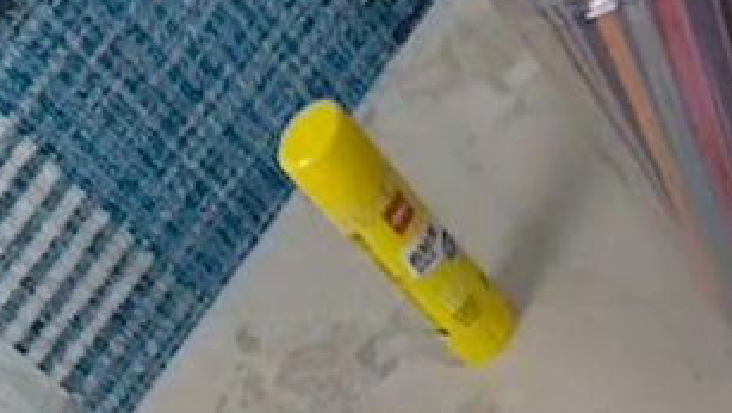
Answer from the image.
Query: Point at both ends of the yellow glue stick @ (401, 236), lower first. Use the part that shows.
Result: (501, 349) and (295, 117)
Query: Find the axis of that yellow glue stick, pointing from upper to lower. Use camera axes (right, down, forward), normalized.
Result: (0.61, 0.61, 0.51)
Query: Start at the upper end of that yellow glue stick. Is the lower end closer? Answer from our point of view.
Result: No
